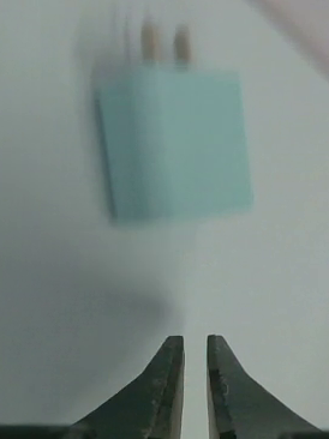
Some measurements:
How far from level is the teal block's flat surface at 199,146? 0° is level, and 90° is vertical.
1°.
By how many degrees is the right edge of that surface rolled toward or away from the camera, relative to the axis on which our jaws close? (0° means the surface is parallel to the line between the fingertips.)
41° away.
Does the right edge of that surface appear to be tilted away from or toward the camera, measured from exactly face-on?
Away.
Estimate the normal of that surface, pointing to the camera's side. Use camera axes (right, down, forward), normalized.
x=0.59, y=-0.04, z=-0.80
